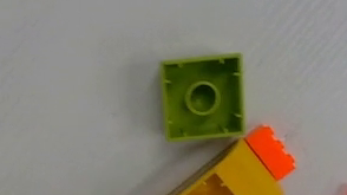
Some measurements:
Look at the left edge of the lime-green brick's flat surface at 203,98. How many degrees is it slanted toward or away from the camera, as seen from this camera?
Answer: 3° toward.
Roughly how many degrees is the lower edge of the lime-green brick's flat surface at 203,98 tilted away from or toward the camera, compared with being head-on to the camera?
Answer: 4° away.
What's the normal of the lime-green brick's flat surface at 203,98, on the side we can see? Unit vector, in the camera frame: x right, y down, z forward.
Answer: x=0.00, y=0.07, z=-1.00
